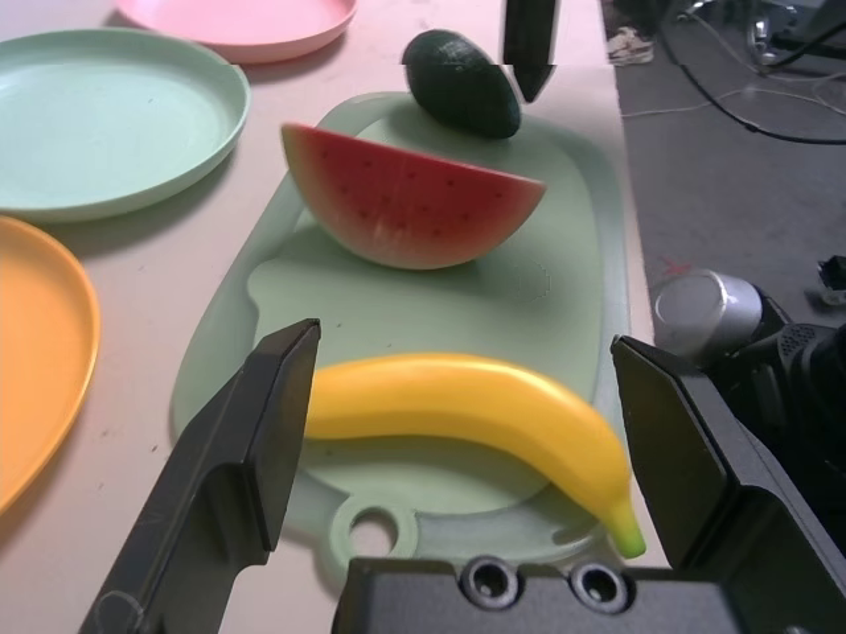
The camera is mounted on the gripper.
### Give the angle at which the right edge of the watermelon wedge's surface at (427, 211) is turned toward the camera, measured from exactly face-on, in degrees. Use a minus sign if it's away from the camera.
6

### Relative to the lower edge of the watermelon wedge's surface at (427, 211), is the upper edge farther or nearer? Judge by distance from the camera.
nearer

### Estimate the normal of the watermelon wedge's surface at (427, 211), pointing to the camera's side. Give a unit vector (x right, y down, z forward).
x=-0.11, y=0.54, z=-0.84

